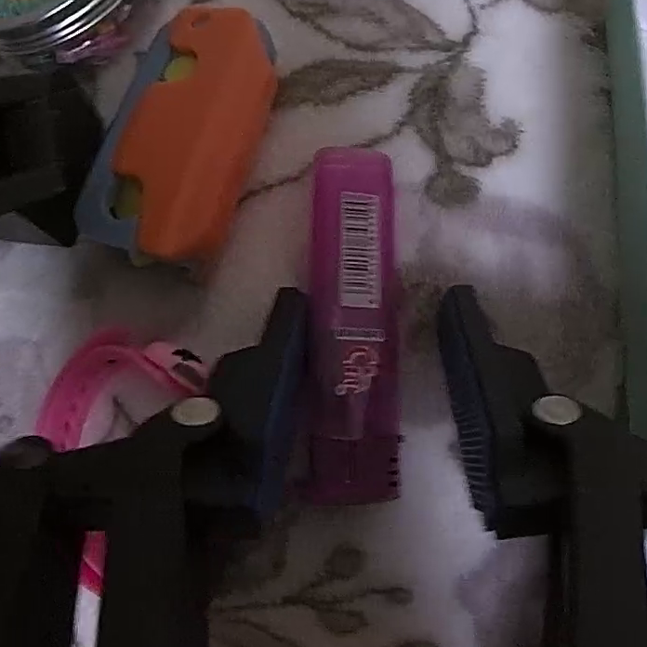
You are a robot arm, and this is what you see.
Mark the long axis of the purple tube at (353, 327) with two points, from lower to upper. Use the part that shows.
(354, 504) and (354, 148)
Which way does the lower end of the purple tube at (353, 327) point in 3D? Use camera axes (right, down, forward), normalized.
x=-0.02, y=0.99, z=-0.15
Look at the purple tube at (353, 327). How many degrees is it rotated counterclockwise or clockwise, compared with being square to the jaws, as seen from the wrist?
counterclockwise by 1 deg
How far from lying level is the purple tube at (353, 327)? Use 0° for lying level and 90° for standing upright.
2 deg
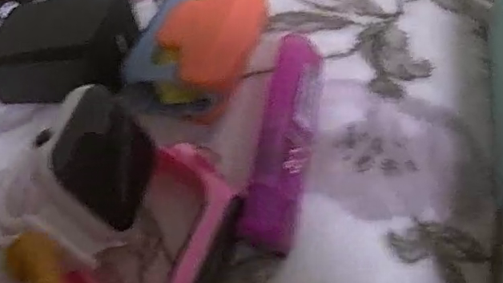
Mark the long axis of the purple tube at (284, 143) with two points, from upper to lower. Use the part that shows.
(304, 35) and (263, 251)
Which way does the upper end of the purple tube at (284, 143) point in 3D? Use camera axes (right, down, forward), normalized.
x=0.18, y=-0.80, z=0.57
